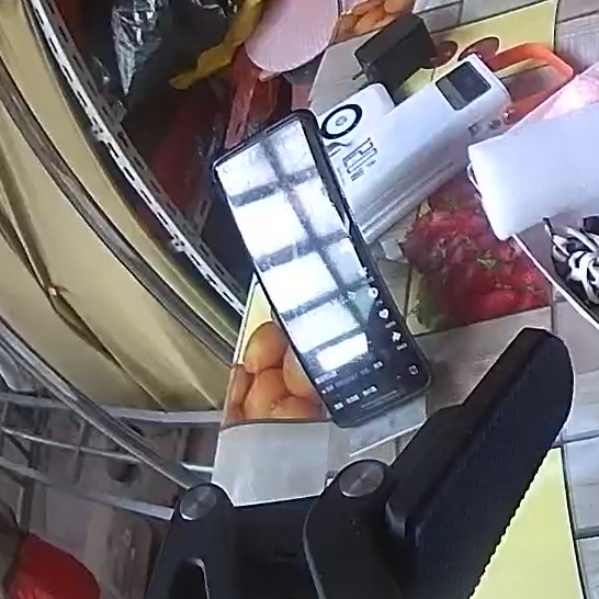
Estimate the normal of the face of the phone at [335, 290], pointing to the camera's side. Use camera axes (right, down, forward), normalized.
(-0.37, 0.26, -0.89)
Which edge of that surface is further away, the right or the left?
Left
